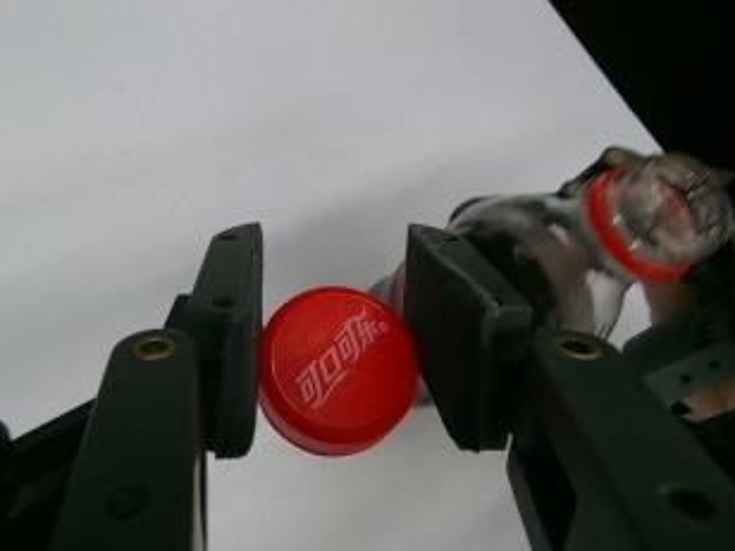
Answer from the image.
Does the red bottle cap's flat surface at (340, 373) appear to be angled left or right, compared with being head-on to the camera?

right

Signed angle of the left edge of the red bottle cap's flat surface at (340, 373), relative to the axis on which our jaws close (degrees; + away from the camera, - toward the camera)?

-8

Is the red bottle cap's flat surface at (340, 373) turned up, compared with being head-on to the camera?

yep

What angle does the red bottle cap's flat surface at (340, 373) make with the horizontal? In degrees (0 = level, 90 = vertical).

12 degrees

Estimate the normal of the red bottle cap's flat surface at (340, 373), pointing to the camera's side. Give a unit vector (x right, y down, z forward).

(0.27, -0.33, -0.91)

